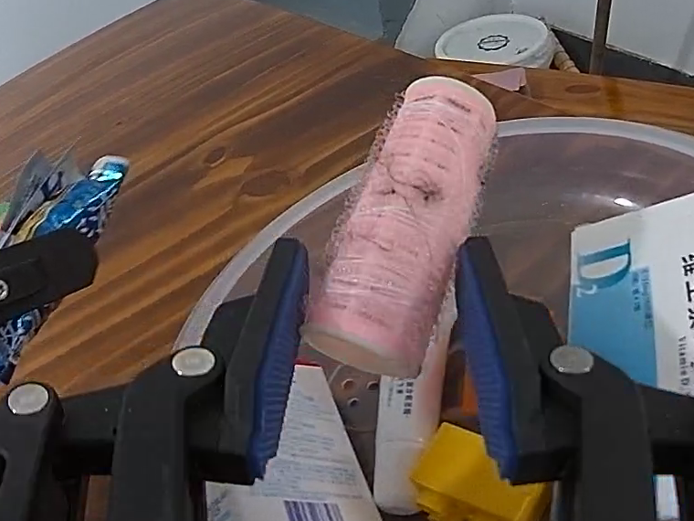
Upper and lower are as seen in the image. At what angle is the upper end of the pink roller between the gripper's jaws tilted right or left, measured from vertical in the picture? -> Right by 21 deg
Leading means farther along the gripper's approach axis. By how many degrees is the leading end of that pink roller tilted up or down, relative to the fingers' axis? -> Up by 37 deg
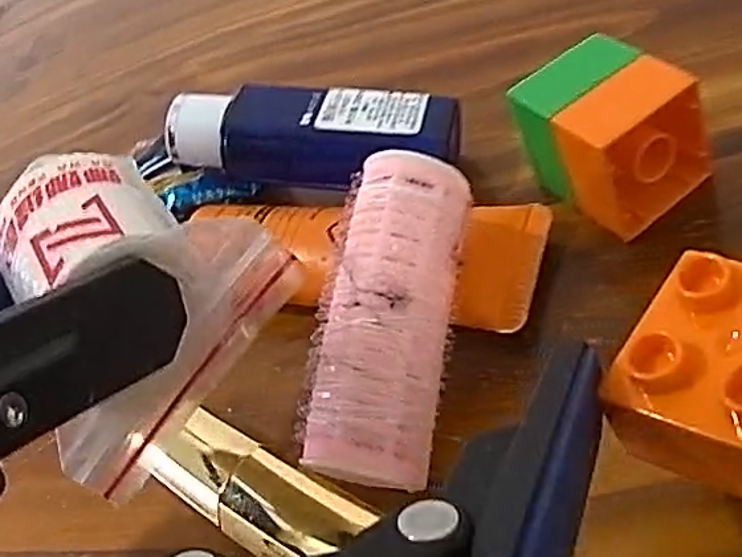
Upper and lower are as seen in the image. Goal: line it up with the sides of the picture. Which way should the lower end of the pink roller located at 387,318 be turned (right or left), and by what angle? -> Turn it right by 10 deg
